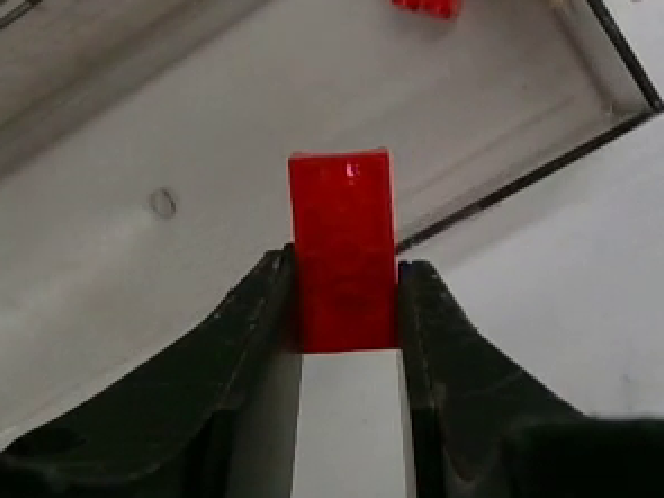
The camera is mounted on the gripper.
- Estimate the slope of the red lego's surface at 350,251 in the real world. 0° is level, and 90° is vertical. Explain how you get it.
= Normal (right, down, forward): x=-0.08, y=0.24, z=-0.97
Up: x=-0.23, y=0.13, z=-0.96
Result: 11°
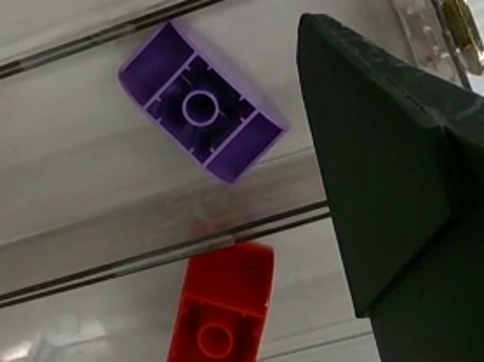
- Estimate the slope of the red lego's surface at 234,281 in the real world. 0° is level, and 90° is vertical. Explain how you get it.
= Normal (right, down, forward): x=0.14, y=-0.51, z=-0.85
Up: x=-0.02, y=0.32, z=-0.95
Result: 50°
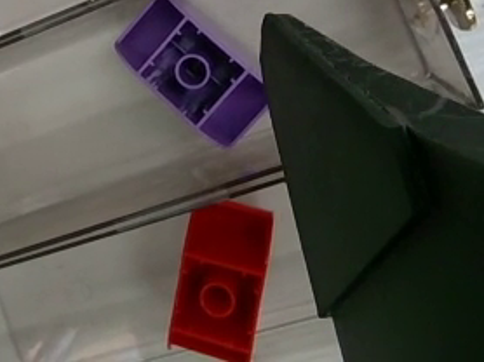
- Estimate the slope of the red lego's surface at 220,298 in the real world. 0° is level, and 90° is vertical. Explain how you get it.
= Normal (right, down, forward): x=-0.05, y=0.23, z=-0.97
Up: x=-0.06, y=0.29, z=-0.96
Result: 3°
